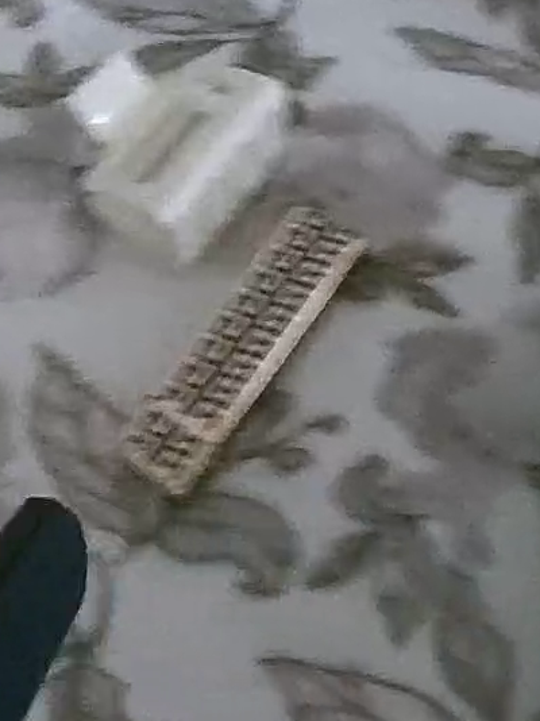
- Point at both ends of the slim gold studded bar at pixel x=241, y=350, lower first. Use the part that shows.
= x=147, y=481 and x=337, y=220
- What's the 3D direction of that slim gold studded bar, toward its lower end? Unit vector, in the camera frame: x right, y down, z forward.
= x=-0.56, y=0.79, z=-0.26
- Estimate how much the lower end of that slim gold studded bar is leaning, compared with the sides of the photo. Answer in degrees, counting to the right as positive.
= -36
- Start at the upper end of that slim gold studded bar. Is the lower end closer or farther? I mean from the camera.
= Closer
